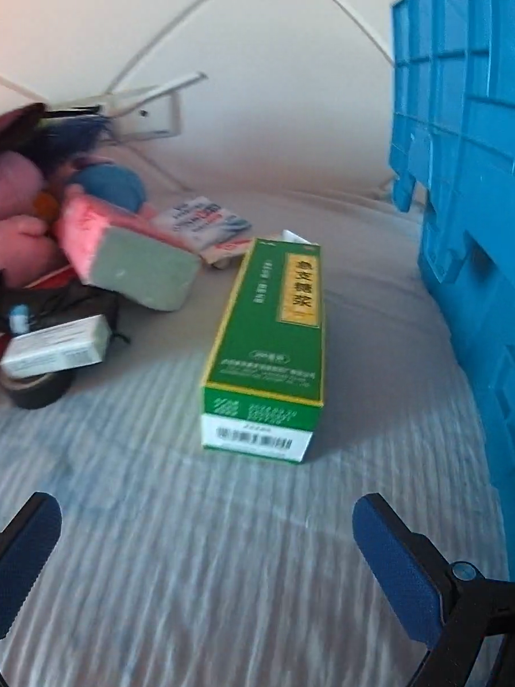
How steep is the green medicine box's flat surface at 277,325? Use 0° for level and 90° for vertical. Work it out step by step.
Normal (right, down, forward): [0.05, -0.74, -0.67]
Up: [0.05, -0.74, -0.67]
Result: 0°
